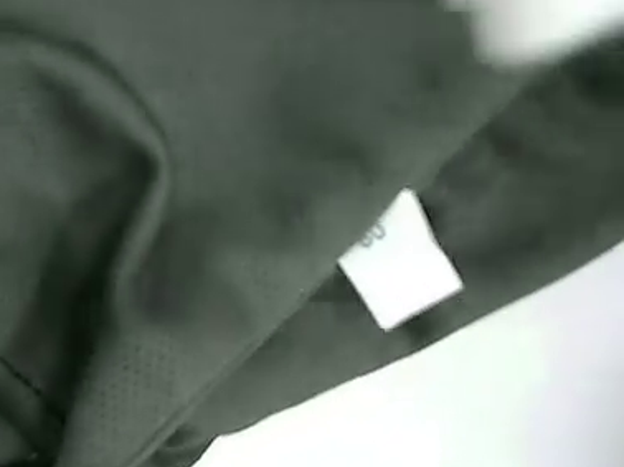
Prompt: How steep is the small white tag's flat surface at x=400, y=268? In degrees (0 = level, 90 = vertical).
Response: 4 deg

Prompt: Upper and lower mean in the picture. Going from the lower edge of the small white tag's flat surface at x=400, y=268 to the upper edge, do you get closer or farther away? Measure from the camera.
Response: closer

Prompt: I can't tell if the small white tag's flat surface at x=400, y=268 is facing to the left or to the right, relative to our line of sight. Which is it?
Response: right

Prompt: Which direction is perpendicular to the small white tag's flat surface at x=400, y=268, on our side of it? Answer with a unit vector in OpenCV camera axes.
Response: (0.33, 0.25, -0.91)

